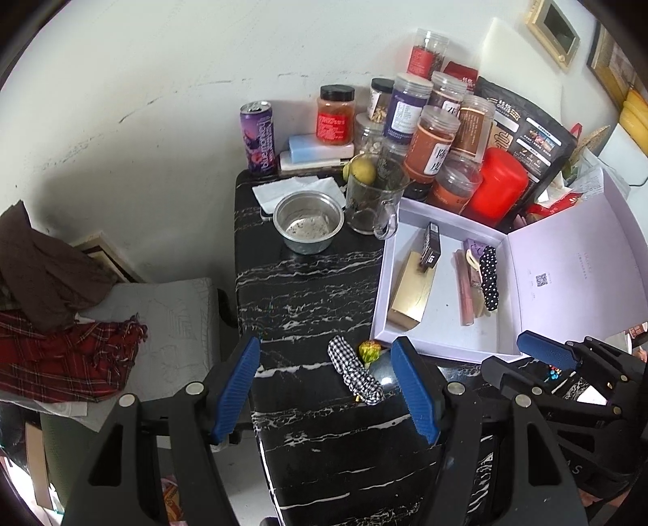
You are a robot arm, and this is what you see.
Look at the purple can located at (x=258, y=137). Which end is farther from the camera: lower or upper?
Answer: lower
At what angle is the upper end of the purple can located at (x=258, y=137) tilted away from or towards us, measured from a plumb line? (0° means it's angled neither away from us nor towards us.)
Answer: away by 3°
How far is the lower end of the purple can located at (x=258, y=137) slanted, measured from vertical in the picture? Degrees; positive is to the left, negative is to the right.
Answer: -5
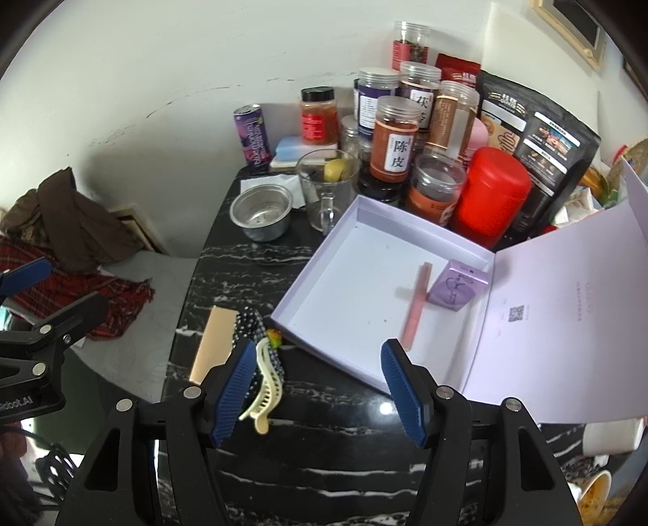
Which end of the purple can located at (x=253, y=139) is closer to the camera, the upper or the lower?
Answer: upper
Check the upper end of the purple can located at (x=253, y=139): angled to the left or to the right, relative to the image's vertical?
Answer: left
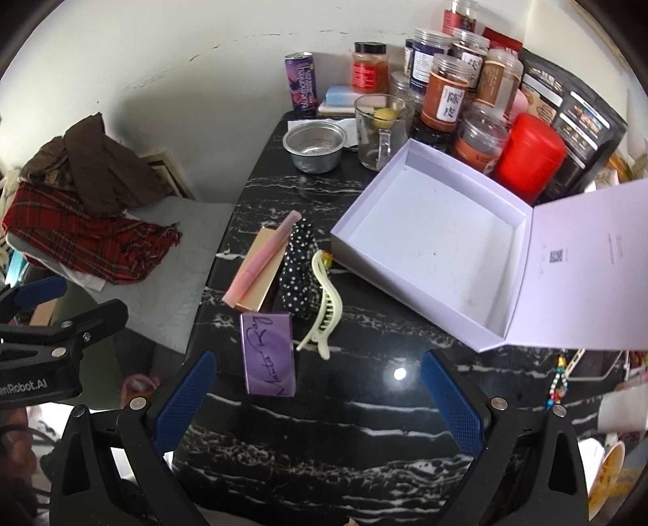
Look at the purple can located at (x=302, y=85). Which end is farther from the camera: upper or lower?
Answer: lower
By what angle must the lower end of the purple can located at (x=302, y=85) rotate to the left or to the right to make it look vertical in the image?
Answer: turn it left by 11°
